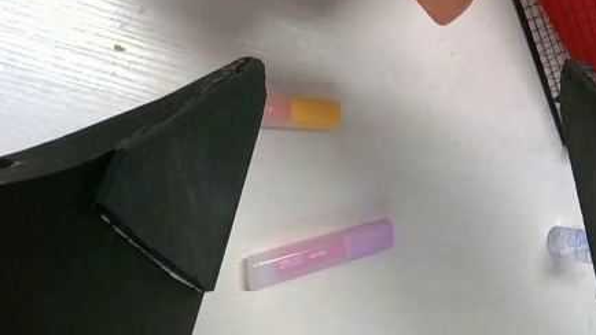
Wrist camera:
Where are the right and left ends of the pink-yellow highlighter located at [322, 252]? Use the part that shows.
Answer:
[393, 231] and [245, 275]
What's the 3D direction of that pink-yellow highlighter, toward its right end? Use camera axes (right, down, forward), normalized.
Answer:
x=0.92, y=-0.15, z=0.36
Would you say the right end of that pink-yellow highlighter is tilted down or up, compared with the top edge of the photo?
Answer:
up
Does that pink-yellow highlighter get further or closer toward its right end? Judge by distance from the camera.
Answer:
further
